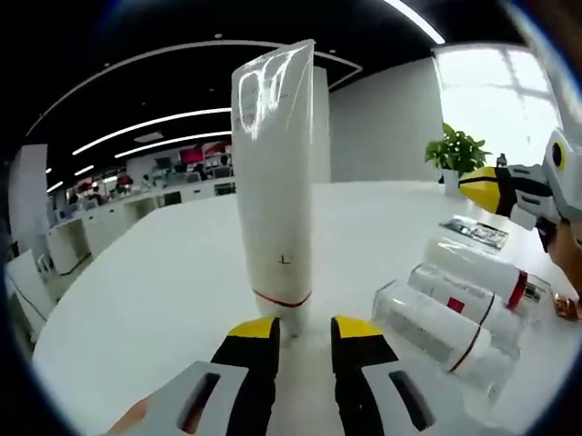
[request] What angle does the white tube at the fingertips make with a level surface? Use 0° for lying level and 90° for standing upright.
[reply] 89 degrees.
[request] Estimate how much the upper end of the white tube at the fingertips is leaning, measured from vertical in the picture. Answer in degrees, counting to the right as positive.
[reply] -3
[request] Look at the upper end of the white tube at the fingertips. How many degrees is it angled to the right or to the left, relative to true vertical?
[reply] 1 degree to the right.
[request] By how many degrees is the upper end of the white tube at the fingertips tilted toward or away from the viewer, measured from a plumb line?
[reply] 1 degree away from the viewer.
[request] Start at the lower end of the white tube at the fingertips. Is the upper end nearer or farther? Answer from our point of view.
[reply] Nearer.
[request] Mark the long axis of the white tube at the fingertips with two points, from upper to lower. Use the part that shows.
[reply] (271, 40) and (287, 335)
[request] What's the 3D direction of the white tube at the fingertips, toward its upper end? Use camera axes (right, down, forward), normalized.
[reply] (-0.05, -0.97, -0.26)
